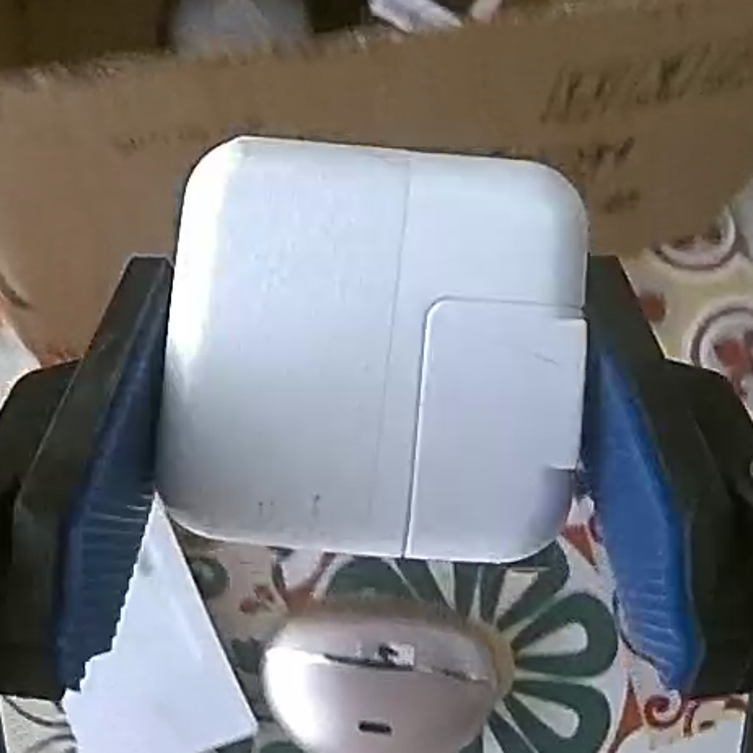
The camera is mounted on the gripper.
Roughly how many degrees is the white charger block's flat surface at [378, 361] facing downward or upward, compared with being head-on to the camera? 0 degrees
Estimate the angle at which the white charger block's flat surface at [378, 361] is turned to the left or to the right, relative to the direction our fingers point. 1 degree to the right
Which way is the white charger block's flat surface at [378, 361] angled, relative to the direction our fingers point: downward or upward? upward
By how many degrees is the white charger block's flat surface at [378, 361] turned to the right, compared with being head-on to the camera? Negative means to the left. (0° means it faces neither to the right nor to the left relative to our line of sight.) 2
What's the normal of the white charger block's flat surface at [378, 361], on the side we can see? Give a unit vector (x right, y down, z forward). x=0.03, y=0.01, z=-1.00
